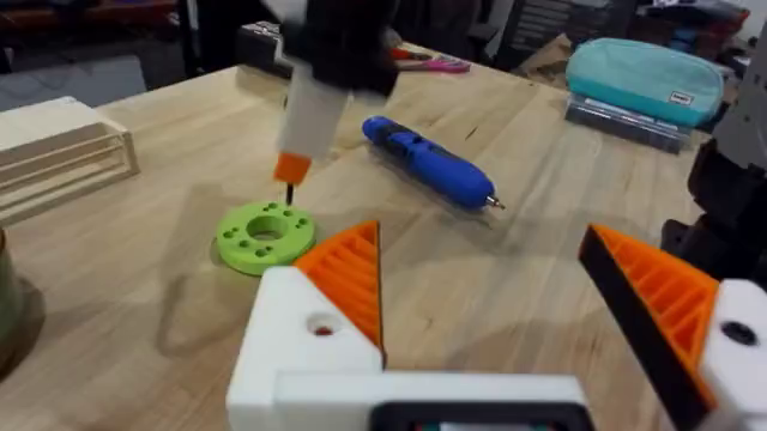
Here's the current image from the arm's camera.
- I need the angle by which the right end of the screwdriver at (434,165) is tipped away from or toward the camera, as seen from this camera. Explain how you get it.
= Ends: right (505,208); left (364,121)
Axis, left to right (right, down, forward): x=0.65, y=0.51, z=-0.57
Result: 34° toward
